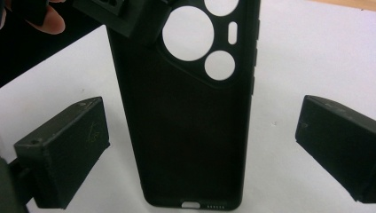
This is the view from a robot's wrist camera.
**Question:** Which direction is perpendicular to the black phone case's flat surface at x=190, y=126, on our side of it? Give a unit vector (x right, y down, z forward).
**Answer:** [-0.09, 0.41, -0.91]

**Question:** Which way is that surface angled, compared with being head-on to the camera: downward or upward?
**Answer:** down

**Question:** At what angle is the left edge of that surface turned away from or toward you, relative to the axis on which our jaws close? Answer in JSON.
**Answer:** {"direction": "away", "degrees": 5}

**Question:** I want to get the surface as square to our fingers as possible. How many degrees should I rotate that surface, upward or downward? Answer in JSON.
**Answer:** {"turn": "up", "degrees": 6}

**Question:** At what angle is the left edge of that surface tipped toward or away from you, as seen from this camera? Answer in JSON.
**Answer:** {"direction": "away", "degrees": 5}

